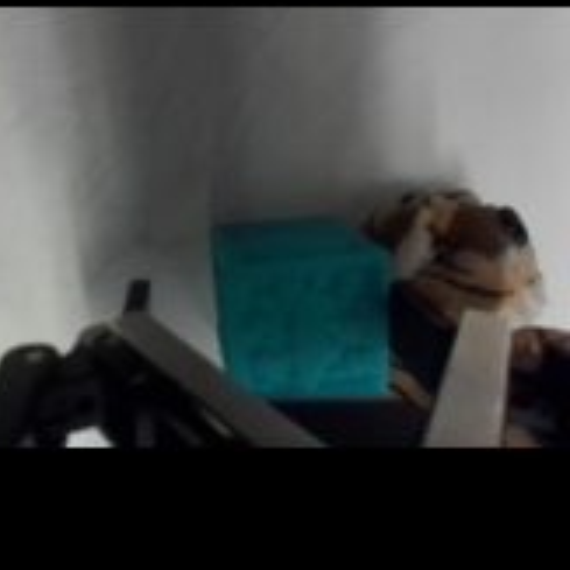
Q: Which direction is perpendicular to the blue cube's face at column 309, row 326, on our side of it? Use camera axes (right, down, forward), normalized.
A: x=0.24, y=0.32, z=-0.92
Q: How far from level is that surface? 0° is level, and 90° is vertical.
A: 2 deg
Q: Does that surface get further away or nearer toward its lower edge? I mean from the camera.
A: Further away
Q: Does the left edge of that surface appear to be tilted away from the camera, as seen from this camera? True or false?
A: False
